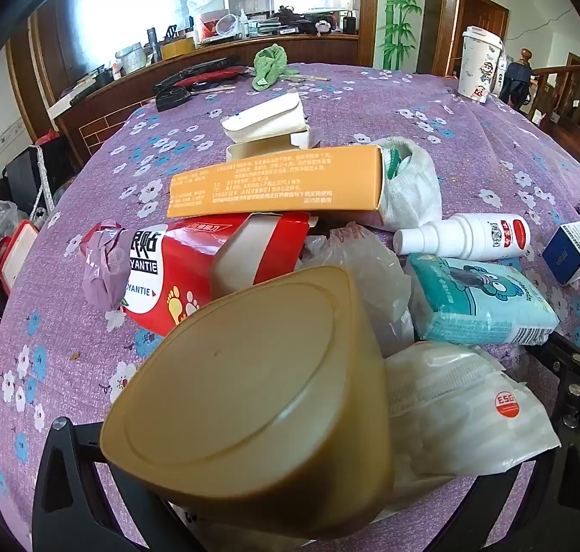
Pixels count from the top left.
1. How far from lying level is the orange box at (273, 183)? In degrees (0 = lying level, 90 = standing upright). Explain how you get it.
Ends: left (165, 200); right (382, 178)
Axis, right to left (right, down, forward): [-0.93, -0.04, 0.37]
Up: [-0.08, -0.56, -0.83]
Result: 12°
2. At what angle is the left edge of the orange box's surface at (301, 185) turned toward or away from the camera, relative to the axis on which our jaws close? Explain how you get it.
Normal (right, down, forward): [-0.36, -0.02, -0.93]
Line between the fingertips: [1.00, 0.01, -0.08]
Result: 16° away from the camera
